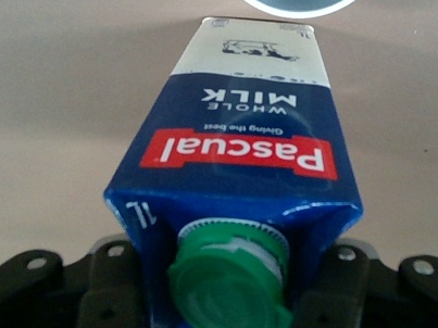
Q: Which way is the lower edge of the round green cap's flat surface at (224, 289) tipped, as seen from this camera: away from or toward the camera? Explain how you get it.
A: Normal (right, down, forward): [-0.24, 0.47, -0.85]
Result: Away from the camera.
